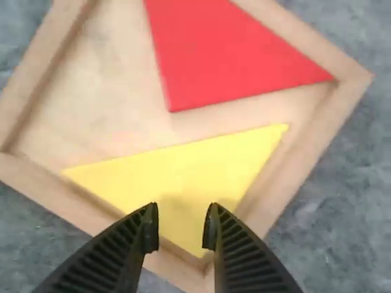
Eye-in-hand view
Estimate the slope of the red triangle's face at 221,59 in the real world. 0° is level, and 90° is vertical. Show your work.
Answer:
Normal (right, down, forward): x=0.04, y=0.06, z=-1.00
Up: x=0.07, y=0.03, z=-1.00
Result: 2°
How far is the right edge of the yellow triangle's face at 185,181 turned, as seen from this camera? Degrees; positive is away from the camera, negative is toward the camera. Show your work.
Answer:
Normal (right, down, forward): x=0.05, y=0.02, z=-1.00
Result: 1
